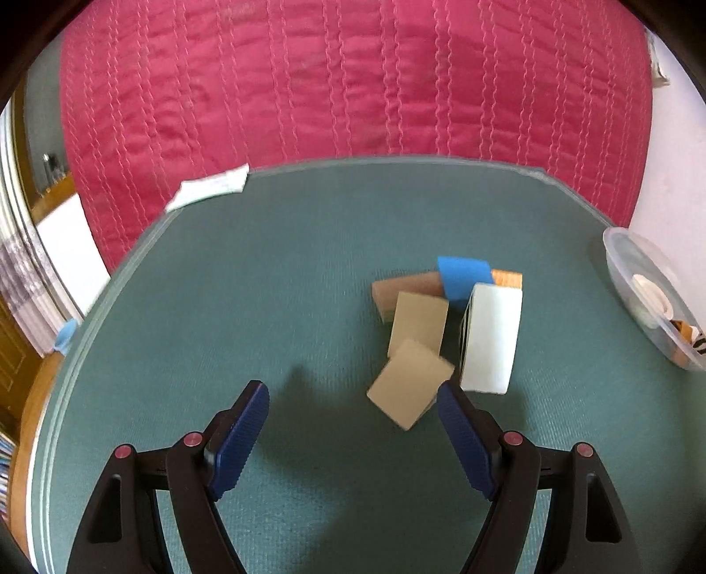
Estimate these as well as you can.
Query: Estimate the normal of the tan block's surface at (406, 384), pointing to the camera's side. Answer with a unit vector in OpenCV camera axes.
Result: [-0.55, -0.24, -0.80]
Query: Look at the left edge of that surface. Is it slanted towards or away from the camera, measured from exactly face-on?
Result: Away
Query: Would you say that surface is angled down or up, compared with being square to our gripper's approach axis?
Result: Up
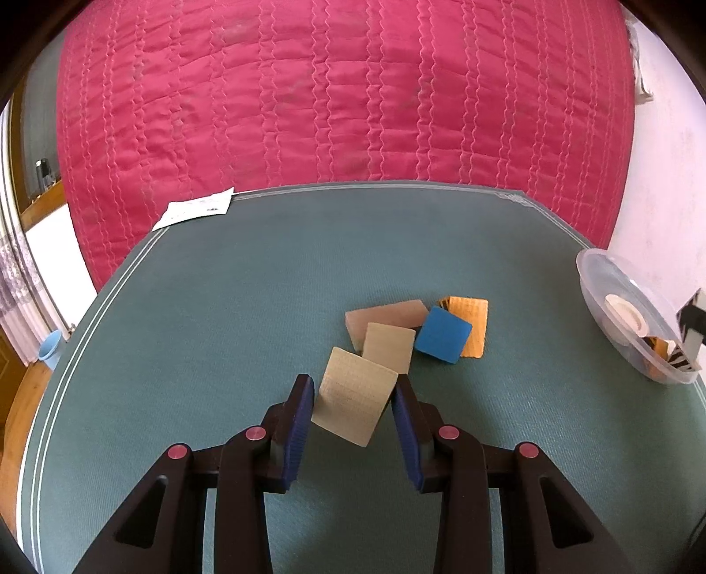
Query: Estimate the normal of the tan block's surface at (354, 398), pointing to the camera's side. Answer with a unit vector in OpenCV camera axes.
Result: [-0.33, -0.11, -0.94]
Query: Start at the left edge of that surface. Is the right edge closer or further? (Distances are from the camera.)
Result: Closer
